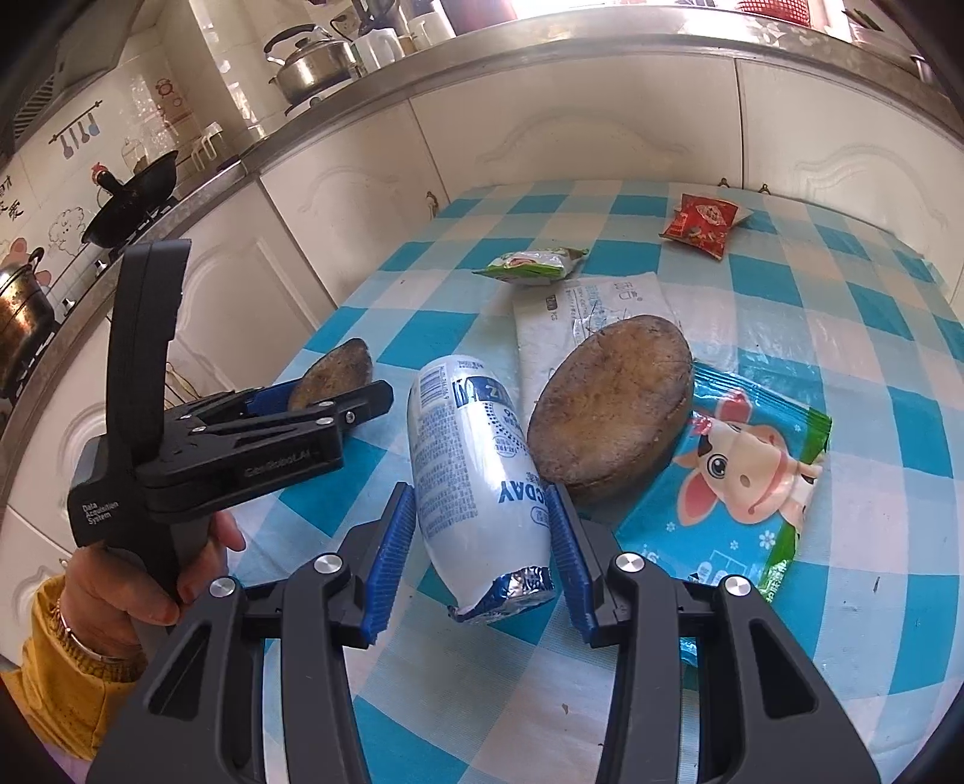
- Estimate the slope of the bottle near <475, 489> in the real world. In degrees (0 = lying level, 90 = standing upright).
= 6°.
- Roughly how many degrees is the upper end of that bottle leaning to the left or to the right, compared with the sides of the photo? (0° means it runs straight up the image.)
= 13° to the left.
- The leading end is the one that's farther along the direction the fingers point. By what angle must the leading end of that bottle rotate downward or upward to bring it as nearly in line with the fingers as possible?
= Turn it 37° downward.
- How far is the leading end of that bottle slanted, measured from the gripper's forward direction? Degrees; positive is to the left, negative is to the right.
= 15
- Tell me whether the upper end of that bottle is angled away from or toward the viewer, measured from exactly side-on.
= Away from the viewer.
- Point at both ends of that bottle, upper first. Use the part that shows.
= <447, 356> and <507, 619>
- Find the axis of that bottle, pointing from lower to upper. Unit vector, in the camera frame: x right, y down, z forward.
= x=-0.21, y=-0.75, z=0.63
